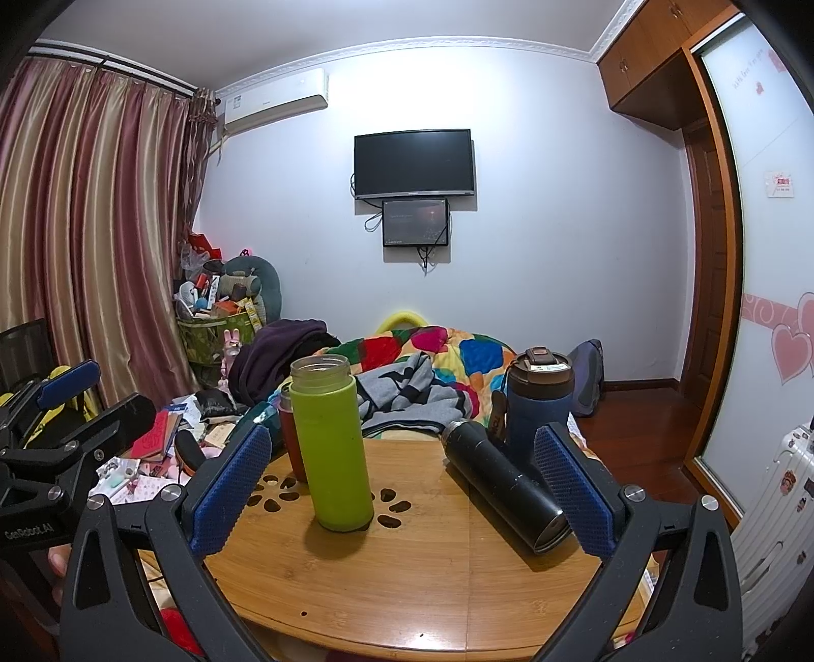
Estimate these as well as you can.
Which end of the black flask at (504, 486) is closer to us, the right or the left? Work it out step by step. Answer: Ends: left (447, 429); right (561, 541)
Axis, right to left (right, down, forward): x=-0.33, y=-0.18, z=0.93
Result: right
